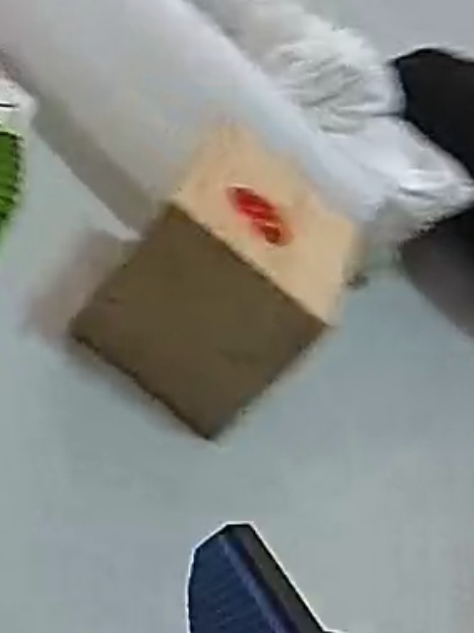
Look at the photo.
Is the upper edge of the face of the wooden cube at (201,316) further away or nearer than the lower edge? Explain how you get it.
Normal (right, down, forward): x=-0.23, y=0.50, z=-0.83
Result: Nearer.

